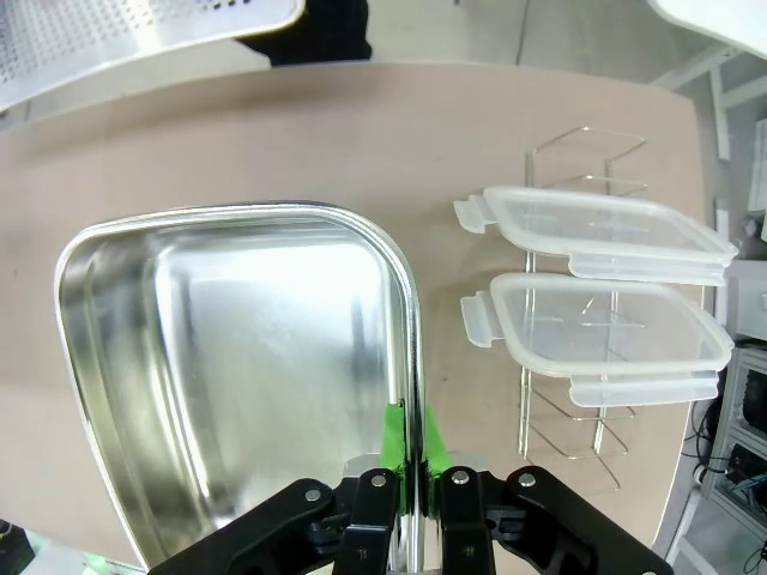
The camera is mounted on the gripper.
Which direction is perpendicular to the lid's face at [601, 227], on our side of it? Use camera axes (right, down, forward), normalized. [0.01, -0.90, -0.43]
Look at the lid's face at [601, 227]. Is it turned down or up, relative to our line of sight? up
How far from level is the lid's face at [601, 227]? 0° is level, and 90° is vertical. 69 degrees
